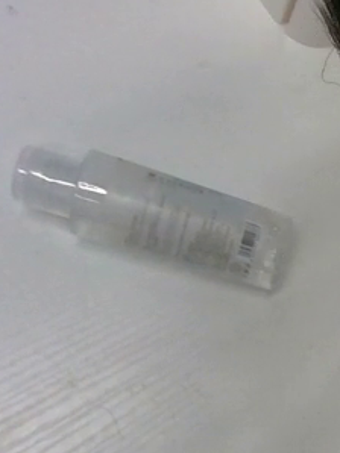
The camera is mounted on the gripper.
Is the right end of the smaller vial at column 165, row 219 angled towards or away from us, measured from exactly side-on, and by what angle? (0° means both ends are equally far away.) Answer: 6 deg towards.
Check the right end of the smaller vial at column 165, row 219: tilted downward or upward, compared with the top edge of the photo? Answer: Down.
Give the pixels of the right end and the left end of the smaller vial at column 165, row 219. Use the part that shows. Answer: column 288, row 258 and column 14, row 172
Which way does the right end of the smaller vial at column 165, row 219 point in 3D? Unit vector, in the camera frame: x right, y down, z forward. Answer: x=0.96, y=0.28, z=-0.09
